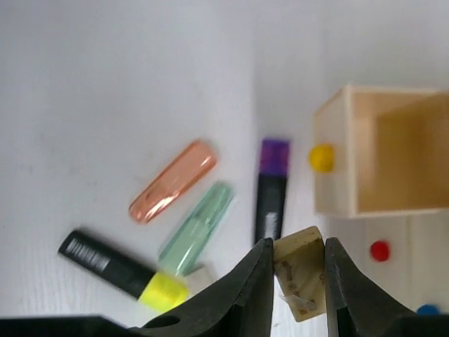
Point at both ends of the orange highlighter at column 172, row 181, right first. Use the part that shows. column 209, row 145 and column 134, row 219
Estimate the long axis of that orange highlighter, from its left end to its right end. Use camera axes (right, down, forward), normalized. x=0.70, y=-0.72, z=0.06
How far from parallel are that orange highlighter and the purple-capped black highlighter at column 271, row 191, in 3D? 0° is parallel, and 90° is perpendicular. 38°
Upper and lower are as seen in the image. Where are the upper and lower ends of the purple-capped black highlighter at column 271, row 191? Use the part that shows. column 276, row 139 and column 265, row 243
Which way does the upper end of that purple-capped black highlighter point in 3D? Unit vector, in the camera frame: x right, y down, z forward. x=0.11, y=-0.99, z=0.05
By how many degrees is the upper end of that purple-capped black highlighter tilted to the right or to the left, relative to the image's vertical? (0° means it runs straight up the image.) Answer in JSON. {"direction": "right", "degrees": 6}
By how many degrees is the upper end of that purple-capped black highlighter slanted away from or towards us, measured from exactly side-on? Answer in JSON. {"direction": "none", "degrees": 0}
